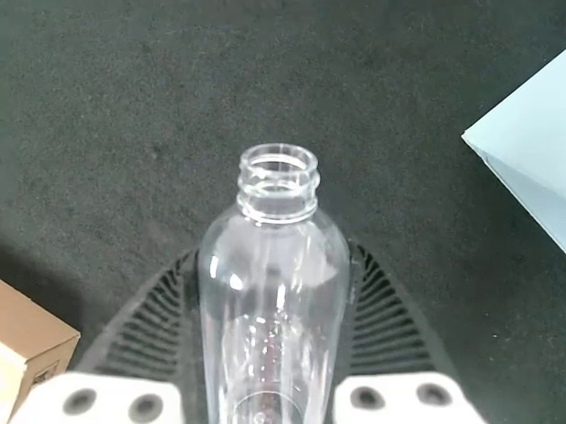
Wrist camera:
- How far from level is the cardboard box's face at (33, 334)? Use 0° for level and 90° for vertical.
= 88 degrees.
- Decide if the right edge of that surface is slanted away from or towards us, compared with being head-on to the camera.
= Away from us.
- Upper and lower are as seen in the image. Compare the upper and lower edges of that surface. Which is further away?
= The upper edge.
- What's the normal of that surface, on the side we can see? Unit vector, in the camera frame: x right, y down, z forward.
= [0.43, -0.89, -0.14]
